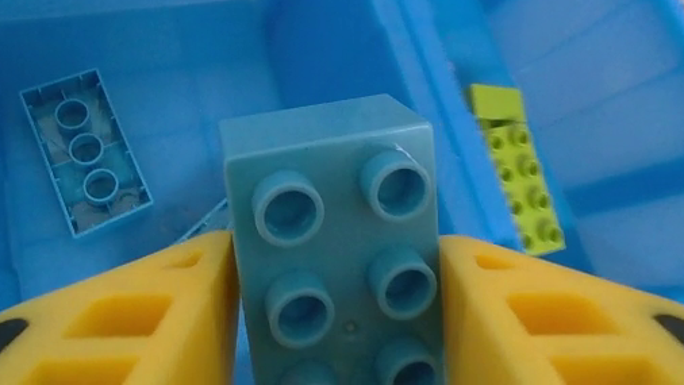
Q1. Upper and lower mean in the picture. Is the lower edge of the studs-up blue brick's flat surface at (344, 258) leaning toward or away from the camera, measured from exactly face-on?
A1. away

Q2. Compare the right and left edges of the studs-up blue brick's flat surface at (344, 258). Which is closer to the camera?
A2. left

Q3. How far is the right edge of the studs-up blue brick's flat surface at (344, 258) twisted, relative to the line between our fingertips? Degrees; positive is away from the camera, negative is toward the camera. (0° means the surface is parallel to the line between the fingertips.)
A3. 9

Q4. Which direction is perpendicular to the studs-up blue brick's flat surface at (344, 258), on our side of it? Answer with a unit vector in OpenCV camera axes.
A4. x=0.17, y=0.39, z=-0.90

